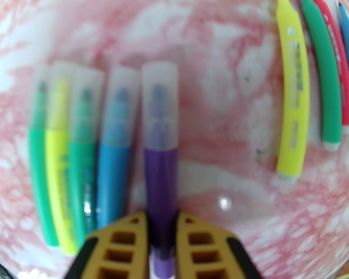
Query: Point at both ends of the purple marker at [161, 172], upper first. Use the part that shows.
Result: [160, 61] and [162, 278]
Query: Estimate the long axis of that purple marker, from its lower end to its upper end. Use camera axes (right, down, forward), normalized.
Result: (0.00, -0.99, -0.16)
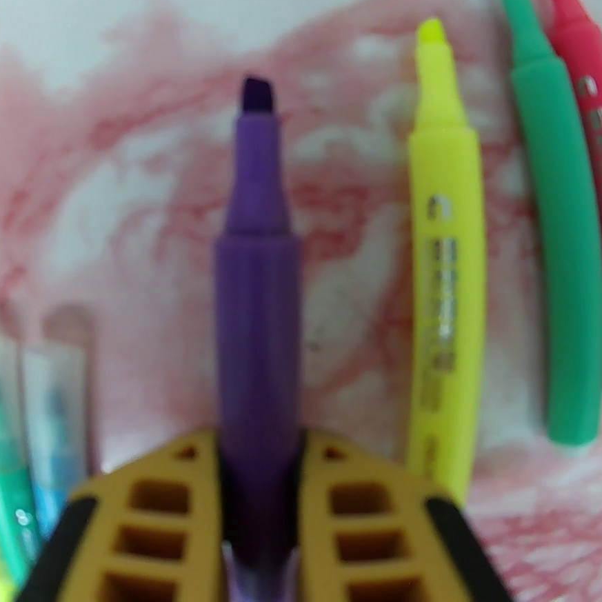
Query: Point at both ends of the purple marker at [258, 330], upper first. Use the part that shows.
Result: [254, 76] and [263, 574]
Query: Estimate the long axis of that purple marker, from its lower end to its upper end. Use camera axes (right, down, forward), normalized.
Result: (-0.01, -0.99, -0.17)
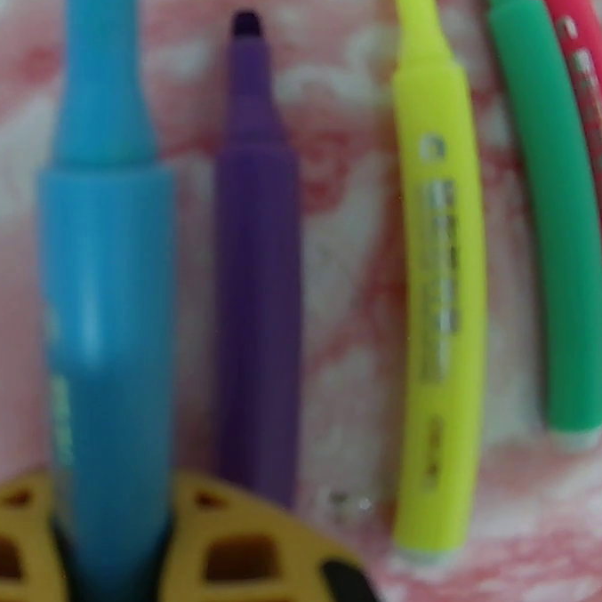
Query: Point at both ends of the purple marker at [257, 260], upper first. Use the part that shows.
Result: [246, 9] and [250, 508]
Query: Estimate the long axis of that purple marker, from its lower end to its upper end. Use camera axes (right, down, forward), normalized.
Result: (-0.01, -1.00, 0.03)
